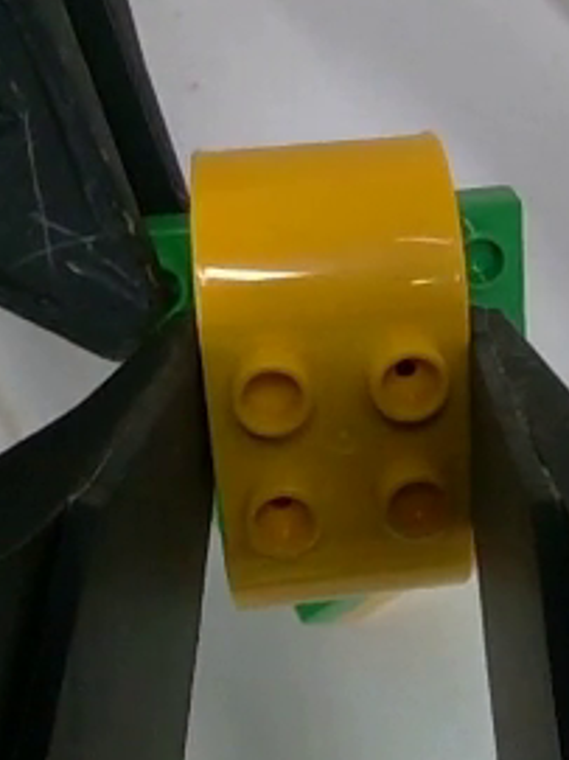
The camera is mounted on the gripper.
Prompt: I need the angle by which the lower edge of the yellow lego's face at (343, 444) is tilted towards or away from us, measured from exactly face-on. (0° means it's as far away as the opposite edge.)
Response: Away by 23 degrees

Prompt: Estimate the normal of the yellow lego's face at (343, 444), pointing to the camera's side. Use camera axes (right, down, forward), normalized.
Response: x=-0.03, y=0.34, z=-0.94

